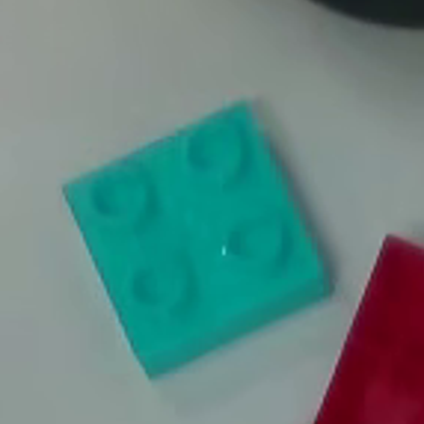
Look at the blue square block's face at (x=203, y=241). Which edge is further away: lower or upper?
upper
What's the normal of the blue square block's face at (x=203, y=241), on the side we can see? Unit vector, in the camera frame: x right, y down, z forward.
(-0.13, -0.33, -0.93)
